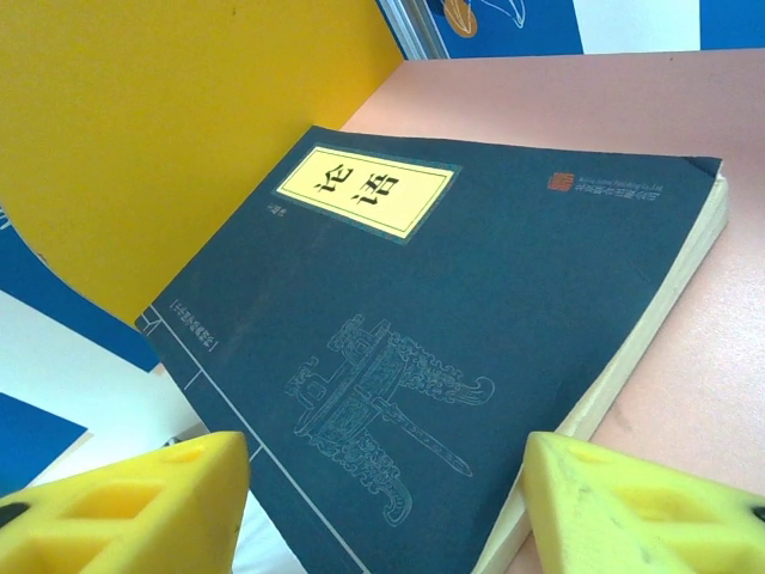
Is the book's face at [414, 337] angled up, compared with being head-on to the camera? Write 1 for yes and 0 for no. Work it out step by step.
Normal (right, down, forward): x=-0.48, y=-0.54, z=-0.69
Result: 1
